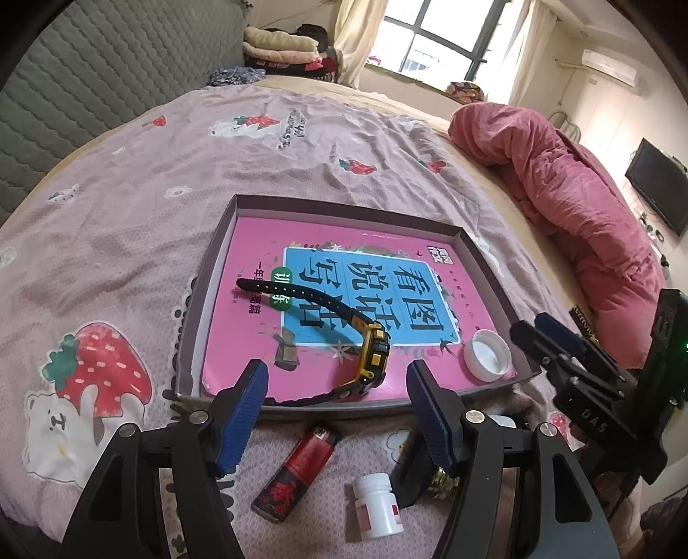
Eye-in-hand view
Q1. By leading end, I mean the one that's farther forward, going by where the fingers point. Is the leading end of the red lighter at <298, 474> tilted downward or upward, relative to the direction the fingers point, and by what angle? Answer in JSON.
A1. {"direction": "up", "degrees": 24}

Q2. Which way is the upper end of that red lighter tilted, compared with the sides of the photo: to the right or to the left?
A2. right

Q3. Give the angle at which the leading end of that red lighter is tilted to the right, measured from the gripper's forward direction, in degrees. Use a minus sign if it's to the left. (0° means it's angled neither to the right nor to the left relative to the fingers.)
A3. 32

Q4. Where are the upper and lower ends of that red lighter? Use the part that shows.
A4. <330, 427> and <264, 518>

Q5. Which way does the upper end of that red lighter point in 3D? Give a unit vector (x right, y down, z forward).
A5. [0.47, -0.51, 0.72]

